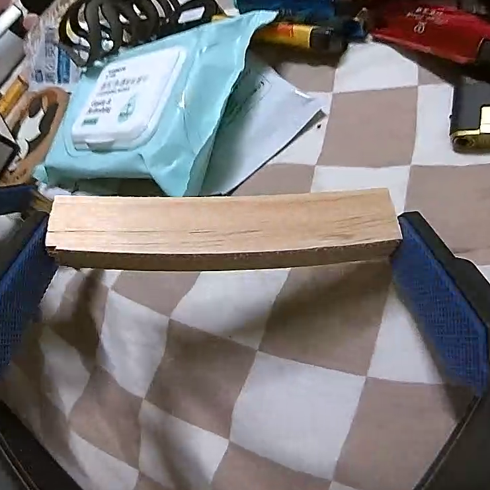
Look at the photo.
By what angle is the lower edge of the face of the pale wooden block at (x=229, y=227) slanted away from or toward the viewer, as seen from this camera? 27° toward the viewer.
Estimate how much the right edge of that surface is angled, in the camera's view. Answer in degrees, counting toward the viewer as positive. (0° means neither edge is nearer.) 0
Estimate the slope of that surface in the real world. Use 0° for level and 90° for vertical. 31°.
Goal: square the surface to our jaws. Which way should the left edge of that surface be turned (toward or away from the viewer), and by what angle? 0°.
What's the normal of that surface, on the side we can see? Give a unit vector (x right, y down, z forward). (0.04, -0.41, -0.91)
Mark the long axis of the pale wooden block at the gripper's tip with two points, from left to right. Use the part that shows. (x=46, y=234) and (x=400, y=221)
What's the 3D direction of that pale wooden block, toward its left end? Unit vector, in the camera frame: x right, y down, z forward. (-1.00, 0.05, -0.06)
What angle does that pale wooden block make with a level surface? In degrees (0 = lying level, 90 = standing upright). 31°.
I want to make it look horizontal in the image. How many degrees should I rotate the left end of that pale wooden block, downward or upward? Turn it 2° upward.
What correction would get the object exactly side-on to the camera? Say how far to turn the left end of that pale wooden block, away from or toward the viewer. Turn it 1° away from the viewer.
